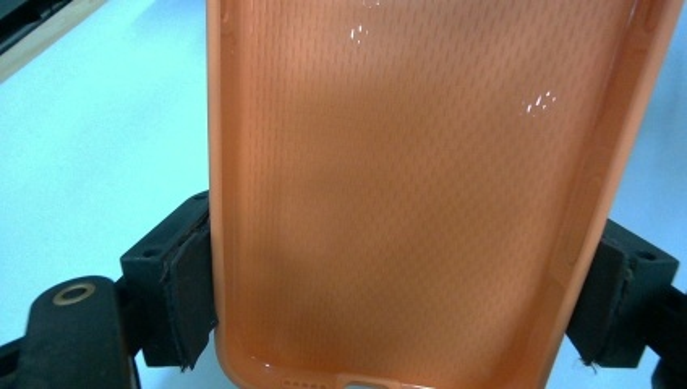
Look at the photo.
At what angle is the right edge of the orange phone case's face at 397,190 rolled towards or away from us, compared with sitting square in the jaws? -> 6° towards us
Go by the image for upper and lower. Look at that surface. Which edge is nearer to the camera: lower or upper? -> The upper edge
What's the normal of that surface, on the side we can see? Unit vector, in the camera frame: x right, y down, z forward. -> (-0.11, 0.20, -0.97)
